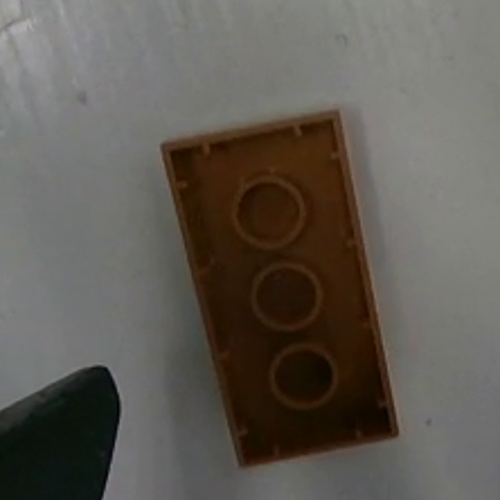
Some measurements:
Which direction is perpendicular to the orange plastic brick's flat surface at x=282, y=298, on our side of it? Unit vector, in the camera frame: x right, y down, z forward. x=-0.06, y=0.24, z=-0.97
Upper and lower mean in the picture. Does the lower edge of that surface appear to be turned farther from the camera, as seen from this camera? yes
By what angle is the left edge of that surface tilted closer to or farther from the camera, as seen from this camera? farther from the camera by 1°
